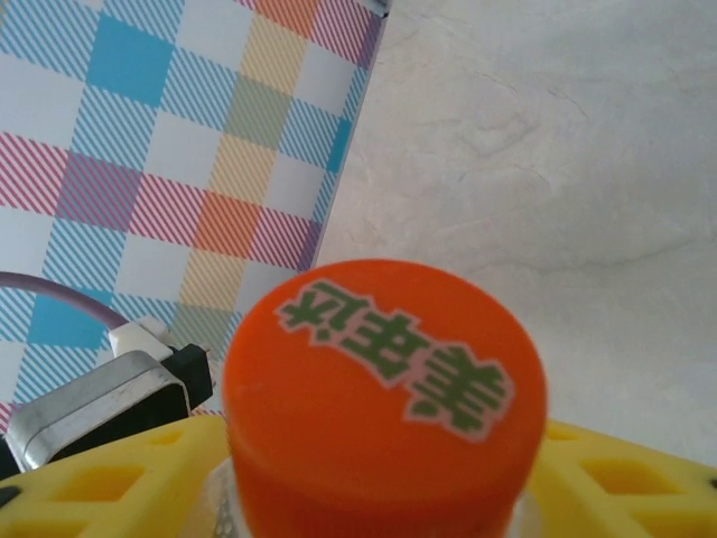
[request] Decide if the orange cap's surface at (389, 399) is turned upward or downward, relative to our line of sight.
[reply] Upward
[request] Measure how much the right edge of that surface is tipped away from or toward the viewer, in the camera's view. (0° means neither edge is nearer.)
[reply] Away from the viewer by 3 degrees
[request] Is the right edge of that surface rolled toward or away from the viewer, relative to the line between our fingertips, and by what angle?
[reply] 0 degrees
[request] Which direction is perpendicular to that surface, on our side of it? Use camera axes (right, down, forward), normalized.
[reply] (0.00, -0.71, -0.70)
